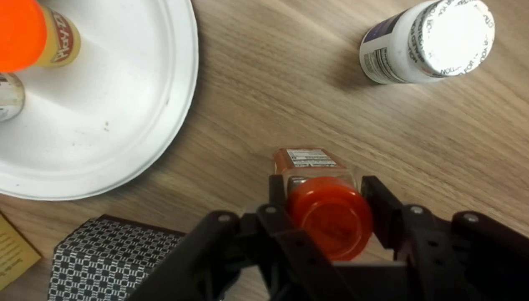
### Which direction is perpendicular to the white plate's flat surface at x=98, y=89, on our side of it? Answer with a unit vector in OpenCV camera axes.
(0.01, 0.18, -0.98)

